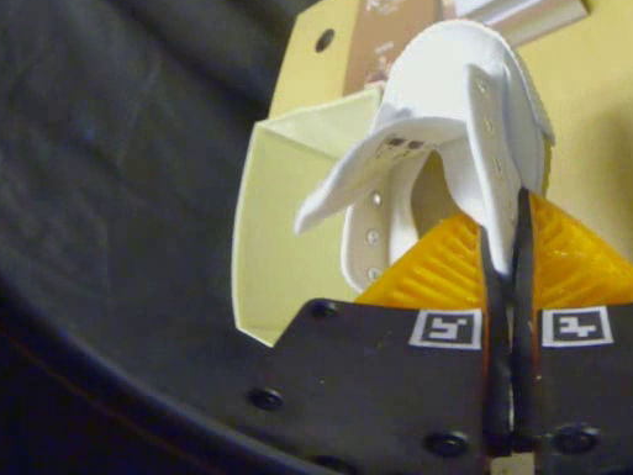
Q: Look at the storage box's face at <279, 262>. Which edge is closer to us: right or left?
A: Left
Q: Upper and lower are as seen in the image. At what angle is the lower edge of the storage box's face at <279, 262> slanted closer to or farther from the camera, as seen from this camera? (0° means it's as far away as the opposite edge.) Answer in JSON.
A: {"direction": "none", "degrees": 0}
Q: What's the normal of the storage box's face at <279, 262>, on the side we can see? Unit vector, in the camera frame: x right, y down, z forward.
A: [0.53, -0.07, -0.85]
